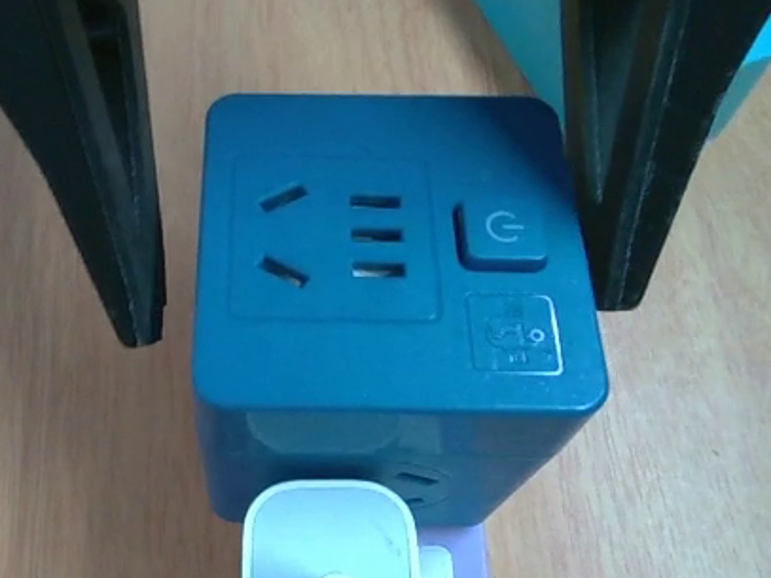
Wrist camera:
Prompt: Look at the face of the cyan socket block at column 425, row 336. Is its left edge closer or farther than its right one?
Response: closer

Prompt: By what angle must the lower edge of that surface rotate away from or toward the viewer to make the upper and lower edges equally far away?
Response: turn it 29° away from the viewer

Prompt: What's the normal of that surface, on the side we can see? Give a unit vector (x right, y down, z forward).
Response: (0.15, -0.53, -0.83)

